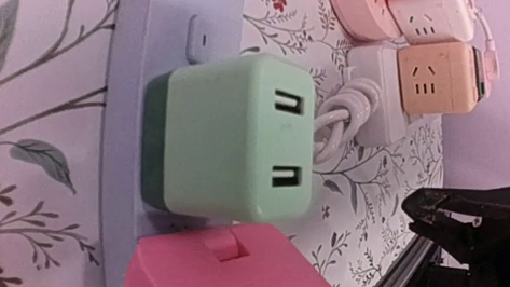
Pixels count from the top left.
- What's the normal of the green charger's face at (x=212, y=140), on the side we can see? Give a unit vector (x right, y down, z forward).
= (-0.61, -0.05, -0.79)
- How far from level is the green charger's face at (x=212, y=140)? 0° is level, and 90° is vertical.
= 87 deg.
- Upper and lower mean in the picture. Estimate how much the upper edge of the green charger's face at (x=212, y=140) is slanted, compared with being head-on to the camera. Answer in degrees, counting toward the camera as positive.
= -4
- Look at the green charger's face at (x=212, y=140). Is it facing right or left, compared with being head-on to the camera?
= Left.
